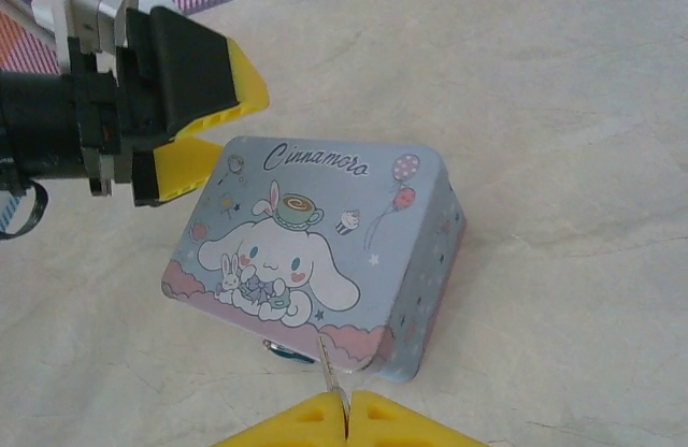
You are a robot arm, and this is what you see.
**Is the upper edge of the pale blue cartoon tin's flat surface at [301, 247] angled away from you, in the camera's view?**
yes

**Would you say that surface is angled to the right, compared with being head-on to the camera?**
no

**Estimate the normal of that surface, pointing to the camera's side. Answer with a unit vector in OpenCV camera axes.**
x=-0.41, y=-0.42, z=-0.81

